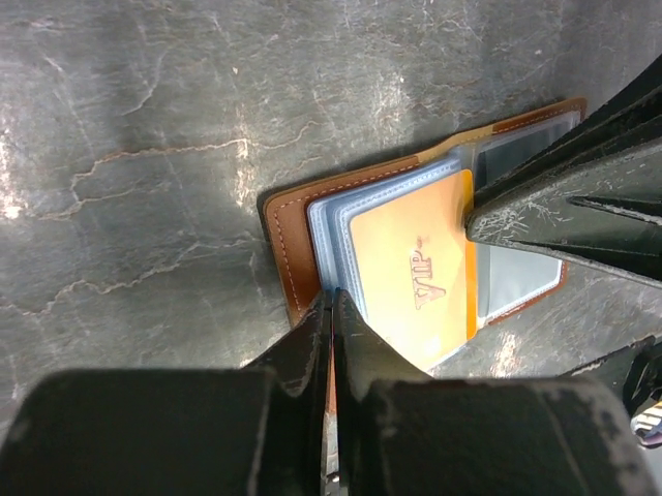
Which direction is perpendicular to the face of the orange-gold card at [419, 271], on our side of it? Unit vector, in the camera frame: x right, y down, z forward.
[0.44, 0.32, -0.84]
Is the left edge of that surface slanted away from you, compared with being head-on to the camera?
Nope
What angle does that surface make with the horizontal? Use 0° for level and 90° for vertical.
2°
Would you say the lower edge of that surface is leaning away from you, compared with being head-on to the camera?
Yep
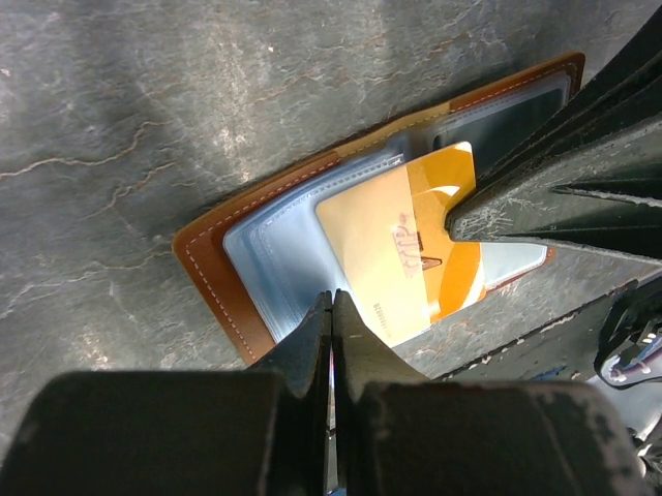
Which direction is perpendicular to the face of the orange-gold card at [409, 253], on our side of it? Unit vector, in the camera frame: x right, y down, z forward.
[0.33, 0.50, -0.80]
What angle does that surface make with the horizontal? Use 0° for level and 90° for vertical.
9°
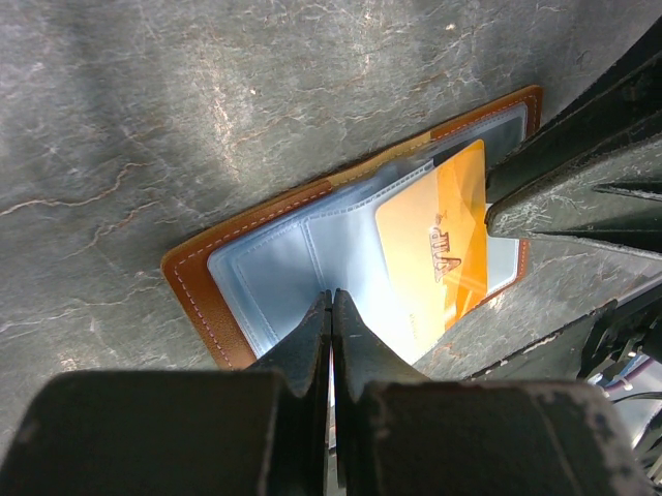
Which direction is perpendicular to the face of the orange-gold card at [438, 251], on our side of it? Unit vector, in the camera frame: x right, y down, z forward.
[0.46, 0.42, -0.78]
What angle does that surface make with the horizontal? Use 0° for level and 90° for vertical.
3°
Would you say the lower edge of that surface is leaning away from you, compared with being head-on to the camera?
Yep
